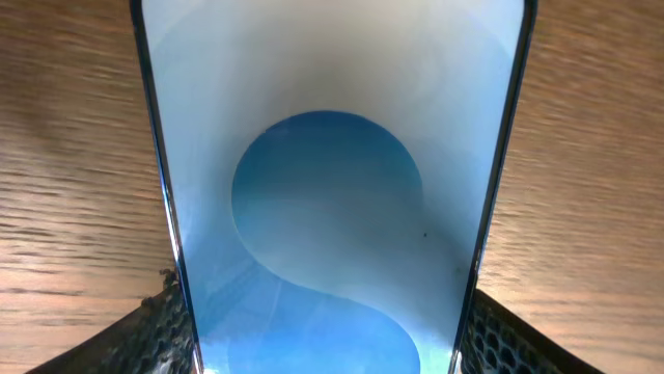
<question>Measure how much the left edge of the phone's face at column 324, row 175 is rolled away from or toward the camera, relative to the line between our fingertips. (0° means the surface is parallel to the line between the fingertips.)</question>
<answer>0 deg.</answer>
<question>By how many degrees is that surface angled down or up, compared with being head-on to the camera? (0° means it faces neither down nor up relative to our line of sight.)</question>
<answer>17 deg down.</answer>
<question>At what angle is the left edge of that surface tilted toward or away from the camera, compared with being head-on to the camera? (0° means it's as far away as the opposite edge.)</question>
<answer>1 deg away.</answer>
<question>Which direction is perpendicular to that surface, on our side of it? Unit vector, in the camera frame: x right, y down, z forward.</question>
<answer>(0.00, 0.32, -0.95)</answer>
